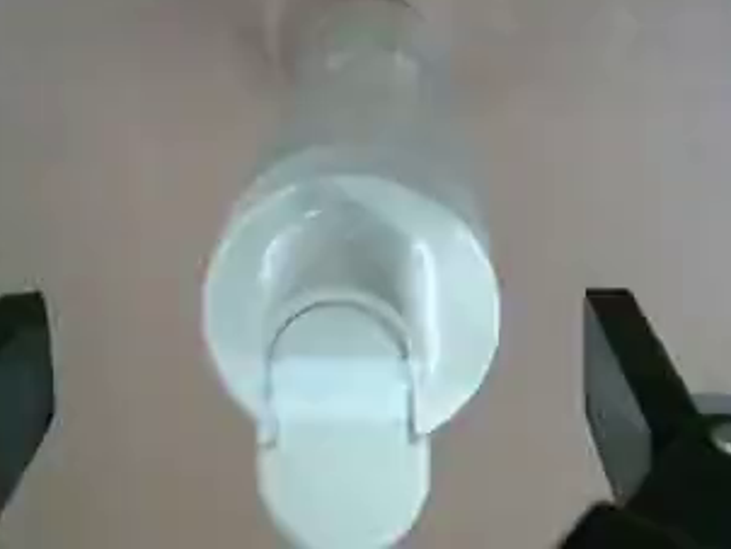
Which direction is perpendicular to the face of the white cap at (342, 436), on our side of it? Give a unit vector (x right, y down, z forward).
x=-0.03, y=0.34, z=-0.94
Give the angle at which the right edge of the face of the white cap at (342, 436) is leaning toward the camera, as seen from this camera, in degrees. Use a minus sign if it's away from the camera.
3
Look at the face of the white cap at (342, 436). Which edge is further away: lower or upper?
The lower edge
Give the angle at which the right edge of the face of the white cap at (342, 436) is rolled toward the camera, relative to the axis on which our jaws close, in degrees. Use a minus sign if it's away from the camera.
1
